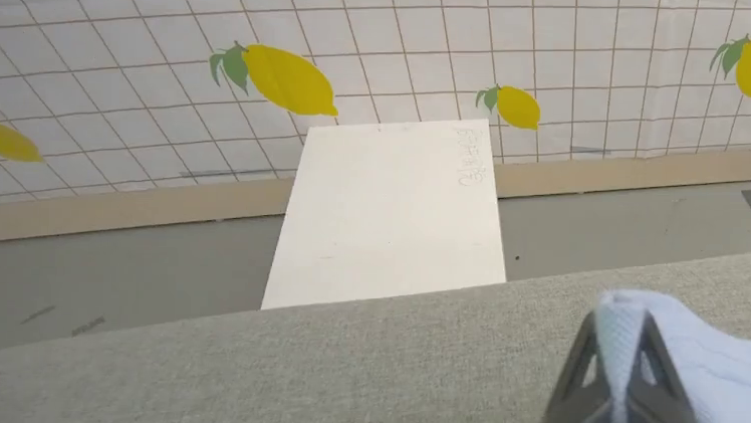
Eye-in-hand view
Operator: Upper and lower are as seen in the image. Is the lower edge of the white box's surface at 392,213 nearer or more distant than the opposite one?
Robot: nearer
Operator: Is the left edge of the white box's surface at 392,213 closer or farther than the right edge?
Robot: farther
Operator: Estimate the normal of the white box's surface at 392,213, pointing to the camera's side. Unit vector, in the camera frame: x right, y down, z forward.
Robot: x=-0.25, y=-0.72, z=-0.65
